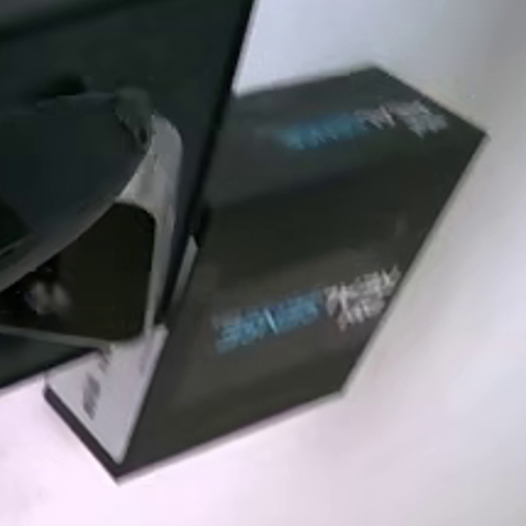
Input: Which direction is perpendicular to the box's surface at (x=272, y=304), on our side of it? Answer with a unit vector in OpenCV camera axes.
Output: [0.65, 0.58, -0.49]
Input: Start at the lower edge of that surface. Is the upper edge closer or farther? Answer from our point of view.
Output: closer
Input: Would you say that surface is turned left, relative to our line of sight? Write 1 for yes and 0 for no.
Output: 0
